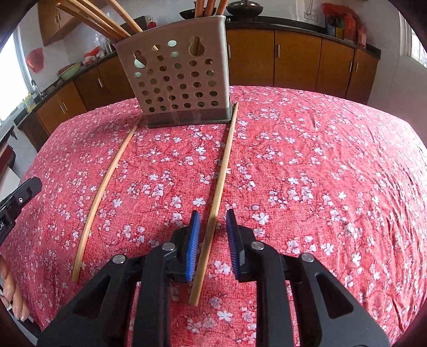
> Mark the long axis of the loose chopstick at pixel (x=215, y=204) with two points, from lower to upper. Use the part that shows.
(x=192, y=305) and (x=237, y=102)
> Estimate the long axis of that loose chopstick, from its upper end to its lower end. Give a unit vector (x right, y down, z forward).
[-0.20, 0.79, -0.58]
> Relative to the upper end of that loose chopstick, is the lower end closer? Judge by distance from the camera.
yes
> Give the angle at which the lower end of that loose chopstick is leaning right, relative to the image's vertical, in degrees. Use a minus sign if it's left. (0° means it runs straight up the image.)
-12
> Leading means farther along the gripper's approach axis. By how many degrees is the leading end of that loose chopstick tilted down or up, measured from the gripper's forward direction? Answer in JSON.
{"direction": "up", "degrees": 39}
